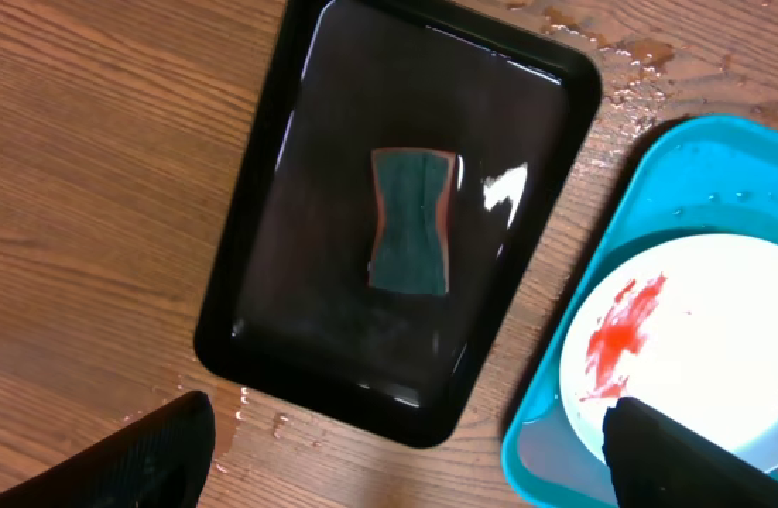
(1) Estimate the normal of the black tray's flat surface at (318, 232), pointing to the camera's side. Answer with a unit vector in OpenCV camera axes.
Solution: (-0.10, 0.22, -0.97)
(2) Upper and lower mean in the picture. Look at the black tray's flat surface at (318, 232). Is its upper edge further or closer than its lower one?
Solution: Closer
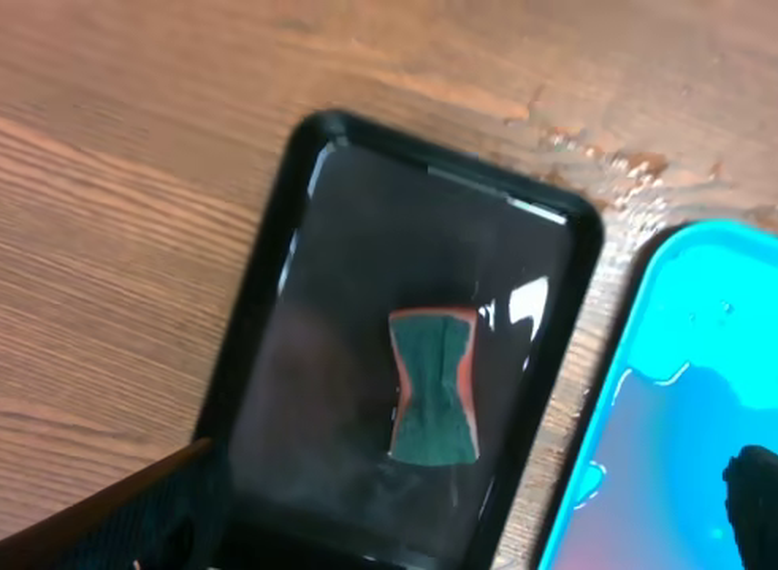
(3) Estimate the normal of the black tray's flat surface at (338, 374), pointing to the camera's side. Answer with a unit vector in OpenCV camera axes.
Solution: (-0.13, 0.04, -0.99)
